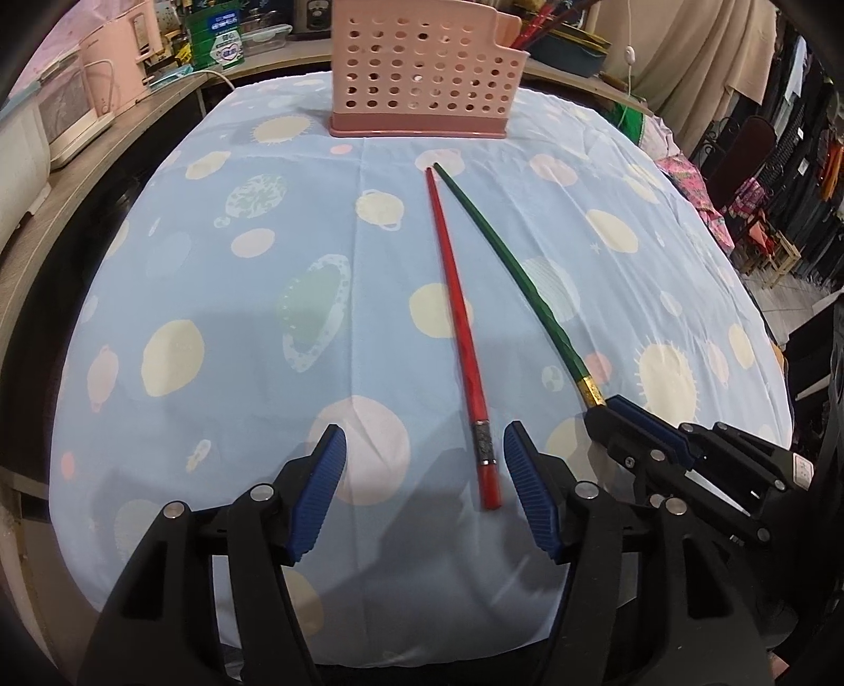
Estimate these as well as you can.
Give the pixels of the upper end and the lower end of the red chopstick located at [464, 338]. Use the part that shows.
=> [427, 167] and [492, 510]
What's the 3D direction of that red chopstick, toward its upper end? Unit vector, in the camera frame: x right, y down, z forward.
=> [-0.11, -0.88, 0.47]
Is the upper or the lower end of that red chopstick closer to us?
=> The lower end
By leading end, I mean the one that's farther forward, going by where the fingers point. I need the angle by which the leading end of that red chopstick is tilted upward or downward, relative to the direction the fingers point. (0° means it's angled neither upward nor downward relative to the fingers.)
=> Upward by 47°
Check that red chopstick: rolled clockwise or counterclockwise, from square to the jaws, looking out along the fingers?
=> Counterclockwise
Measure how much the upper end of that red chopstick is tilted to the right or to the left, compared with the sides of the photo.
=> To the left by 11°
